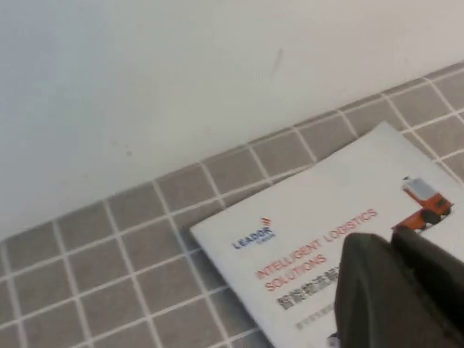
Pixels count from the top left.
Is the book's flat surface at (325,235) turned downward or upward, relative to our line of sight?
upward

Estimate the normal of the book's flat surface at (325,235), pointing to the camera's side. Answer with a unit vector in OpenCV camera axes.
[-0.06, -0.66, -0.75]

